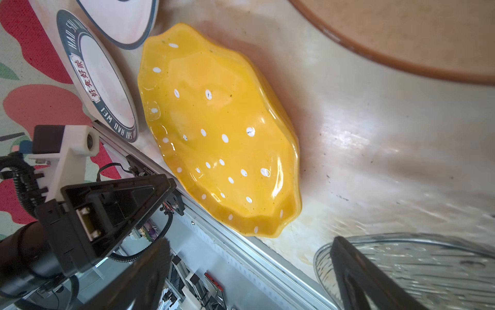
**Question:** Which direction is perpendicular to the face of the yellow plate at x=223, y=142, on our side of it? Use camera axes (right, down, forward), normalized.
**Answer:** (-0.57, 0.50, -0.65)

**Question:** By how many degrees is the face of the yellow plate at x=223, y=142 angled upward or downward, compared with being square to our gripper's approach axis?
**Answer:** 9° down.

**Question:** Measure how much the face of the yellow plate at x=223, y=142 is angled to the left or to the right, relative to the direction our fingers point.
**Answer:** 35° left.

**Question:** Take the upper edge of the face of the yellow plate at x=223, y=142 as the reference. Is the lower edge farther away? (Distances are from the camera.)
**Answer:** Yep.

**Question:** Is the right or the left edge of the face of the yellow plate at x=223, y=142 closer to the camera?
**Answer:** Right.

